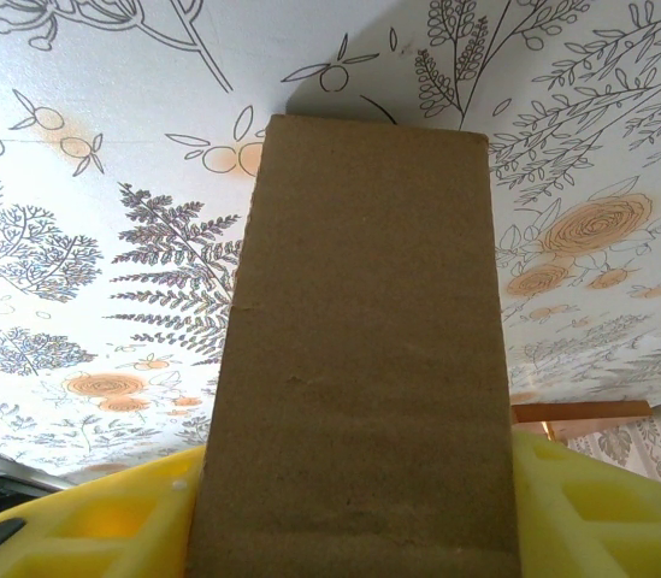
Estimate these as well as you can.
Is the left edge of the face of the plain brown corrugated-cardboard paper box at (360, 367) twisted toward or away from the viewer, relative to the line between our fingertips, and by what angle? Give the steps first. Normal (right, down, forward): (0.05, -0.37, -0.93)
Line between the fingertips: (1.00, -0.02, -0.04)
Result: 6° toward
